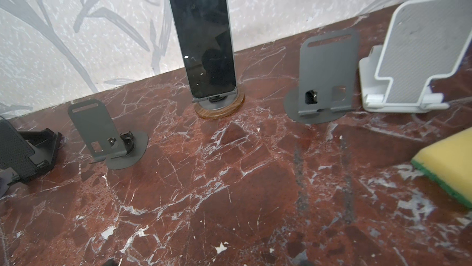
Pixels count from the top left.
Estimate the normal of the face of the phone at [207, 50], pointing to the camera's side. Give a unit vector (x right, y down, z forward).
[0.02, 0.41, -0.91]
